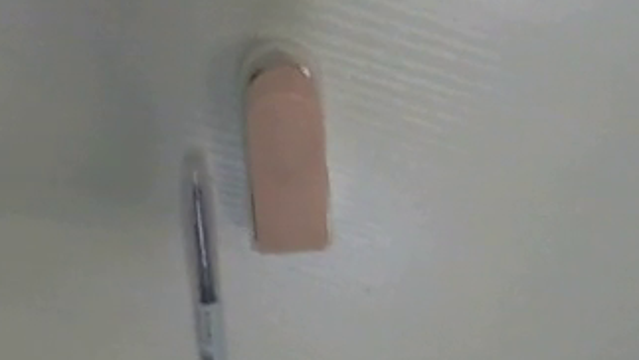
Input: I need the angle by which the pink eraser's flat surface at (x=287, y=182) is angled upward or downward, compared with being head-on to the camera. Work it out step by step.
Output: Normal (right, down, forward): x=0.09, y=0.55, z=-0.83
Result: 33° down.
